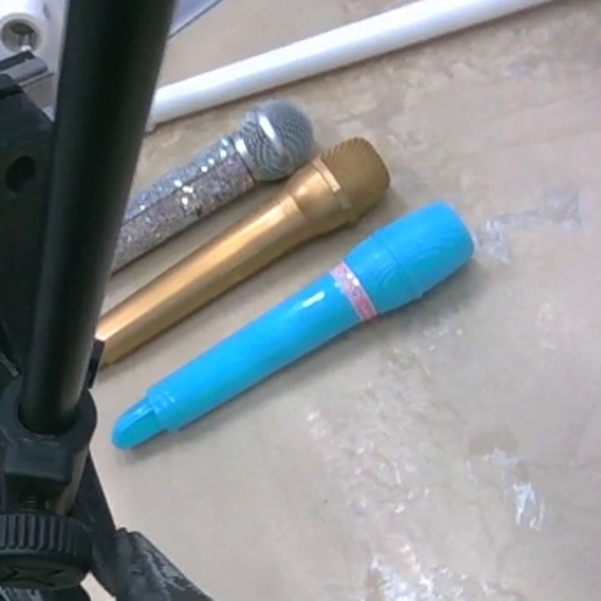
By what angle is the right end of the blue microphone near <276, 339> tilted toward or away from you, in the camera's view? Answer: toward by 4 deg
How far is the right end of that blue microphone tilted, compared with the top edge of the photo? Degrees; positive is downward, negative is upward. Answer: -32
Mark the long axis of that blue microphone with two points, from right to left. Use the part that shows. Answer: <464, 223> and <112, 440>
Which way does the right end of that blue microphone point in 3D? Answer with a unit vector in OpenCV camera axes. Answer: (0.84, -0.54, -0.01)
